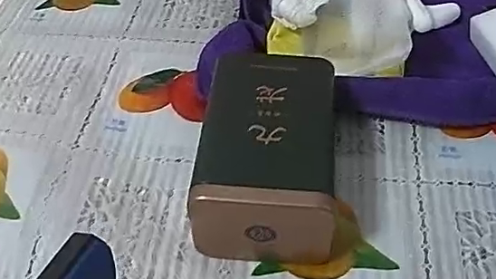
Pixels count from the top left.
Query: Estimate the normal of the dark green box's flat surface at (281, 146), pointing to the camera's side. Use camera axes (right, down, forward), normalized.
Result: [-0.02, -0.65, -0.76]
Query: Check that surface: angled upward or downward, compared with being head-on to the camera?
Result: Up
